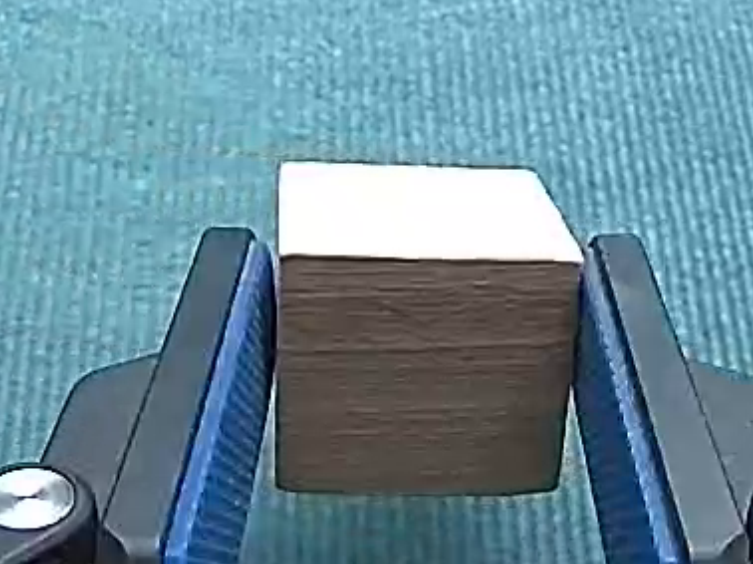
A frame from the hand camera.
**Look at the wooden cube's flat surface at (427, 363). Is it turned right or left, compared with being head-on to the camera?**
Right

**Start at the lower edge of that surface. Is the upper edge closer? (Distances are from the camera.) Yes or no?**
Yes

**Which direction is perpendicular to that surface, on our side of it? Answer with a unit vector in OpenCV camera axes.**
(0.09, 0.43, -0.90)

